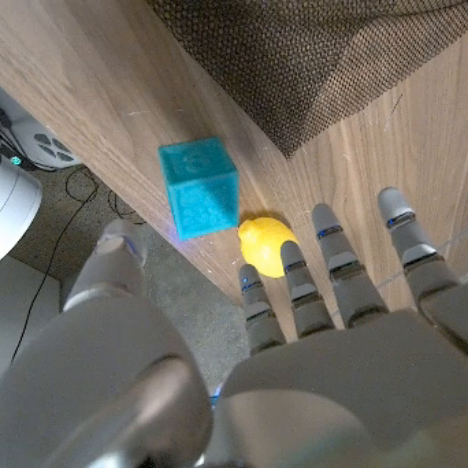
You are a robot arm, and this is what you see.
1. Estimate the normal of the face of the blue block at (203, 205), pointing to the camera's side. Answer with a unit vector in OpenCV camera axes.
(0.33, 0.67, -0.67)
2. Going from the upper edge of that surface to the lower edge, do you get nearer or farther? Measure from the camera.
farther
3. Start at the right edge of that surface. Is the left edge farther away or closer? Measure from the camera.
closer
